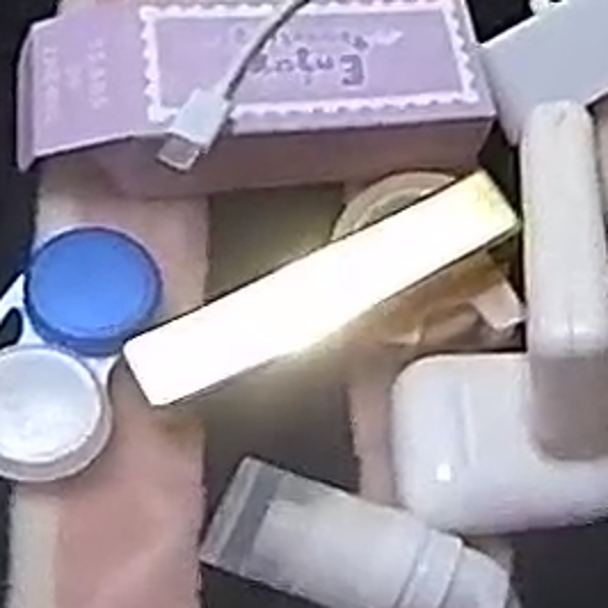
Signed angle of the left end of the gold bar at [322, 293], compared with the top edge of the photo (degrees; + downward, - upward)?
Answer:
26
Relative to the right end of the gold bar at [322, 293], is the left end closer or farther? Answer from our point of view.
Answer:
Closer
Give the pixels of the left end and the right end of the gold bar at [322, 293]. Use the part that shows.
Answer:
[133, 380] and [507, 197]
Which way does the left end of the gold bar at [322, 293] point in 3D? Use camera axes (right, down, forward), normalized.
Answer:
x=-0.88, y=0.44, z=-0.18
